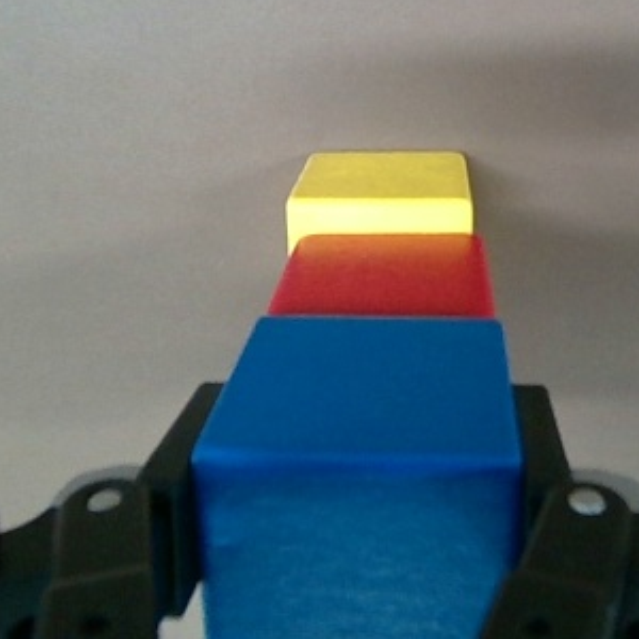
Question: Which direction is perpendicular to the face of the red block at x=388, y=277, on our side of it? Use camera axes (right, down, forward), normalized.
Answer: (-0.04, -0.87, -0.49)

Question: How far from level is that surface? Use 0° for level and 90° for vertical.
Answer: 88 degrees

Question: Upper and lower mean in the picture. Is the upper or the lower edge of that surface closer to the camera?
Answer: lower

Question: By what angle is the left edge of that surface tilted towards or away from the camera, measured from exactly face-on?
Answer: away by 1 degree

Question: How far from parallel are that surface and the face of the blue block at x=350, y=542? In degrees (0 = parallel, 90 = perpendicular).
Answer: 83 degrees

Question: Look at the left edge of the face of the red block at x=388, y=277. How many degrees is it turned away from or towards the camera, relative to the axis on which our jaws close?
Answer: towards by 1 degree

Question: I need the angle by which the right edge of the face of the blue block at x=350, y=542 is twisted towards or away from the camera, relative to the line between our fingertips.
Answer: towards by 1 degree

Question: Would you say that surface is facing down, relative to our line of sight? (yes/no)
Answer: yes

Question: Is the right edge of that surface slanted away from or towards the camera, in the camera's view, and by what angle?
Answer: towards by 6 degrees

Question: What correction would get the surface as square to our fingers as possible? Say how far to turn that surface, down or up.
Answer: turn it up by 3 degrees

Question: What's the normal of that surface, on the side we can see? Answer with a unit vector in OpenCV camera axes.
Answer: (-0.13, 0.39, -0.91)

